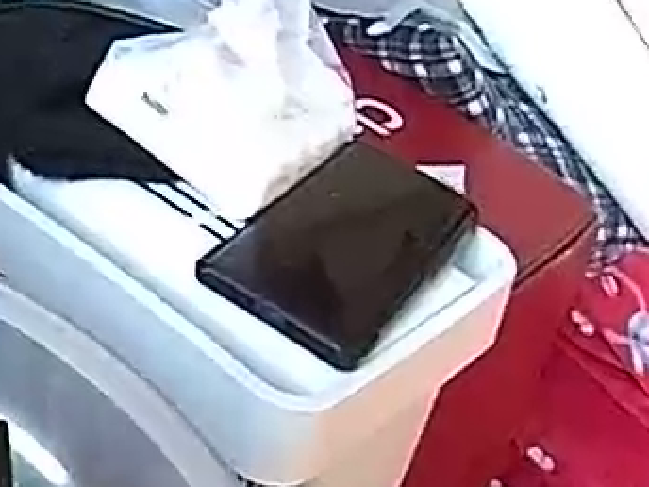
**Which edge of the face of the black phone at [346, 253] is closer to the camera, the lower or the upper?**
the lower edge

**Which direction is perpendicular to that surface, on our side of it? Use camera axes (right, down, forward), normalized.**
[0.31, -0.78, -0.55]

